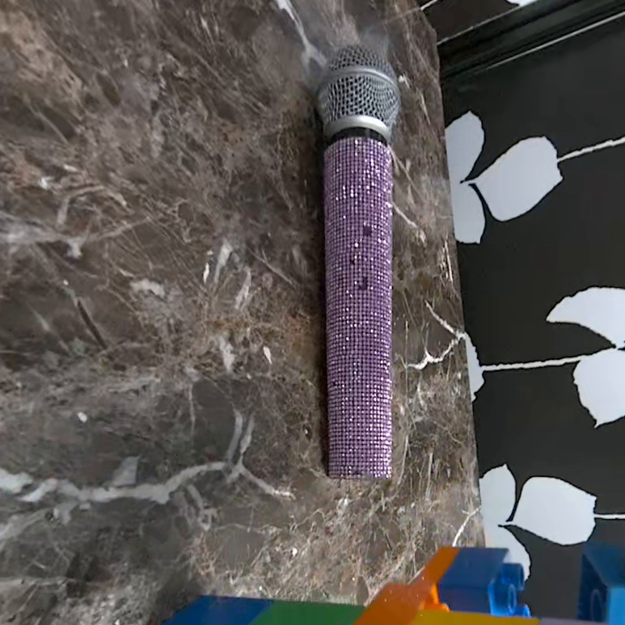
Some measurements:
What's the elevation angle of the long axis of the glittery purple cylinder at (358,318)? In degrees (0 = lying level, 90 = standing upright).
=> 3°
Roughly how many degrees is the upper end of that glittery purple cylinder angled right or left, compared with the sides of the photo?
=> left by 1°
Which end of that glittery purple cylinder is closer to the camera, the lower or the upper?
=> lower
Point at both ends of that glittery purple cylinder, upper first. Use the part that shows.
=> (356,136) and (359,478)
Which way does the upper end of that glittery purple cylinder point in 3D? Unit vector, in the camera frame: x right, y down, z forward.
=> (0.00, -0.97, 0.26)
